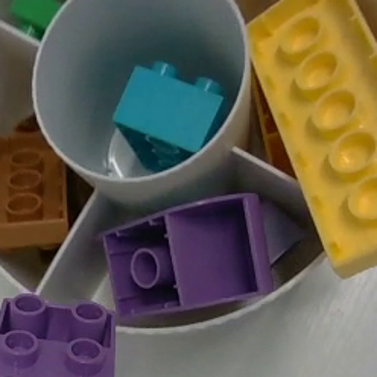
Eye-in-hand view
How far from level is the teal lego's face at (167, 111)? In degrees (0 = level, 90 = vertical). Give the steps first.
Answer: Normal (right, down, forward): (-0.14, -0.20, -0.97)
Up: (-0.11, -0.23, -0.97)
Result: 2°.
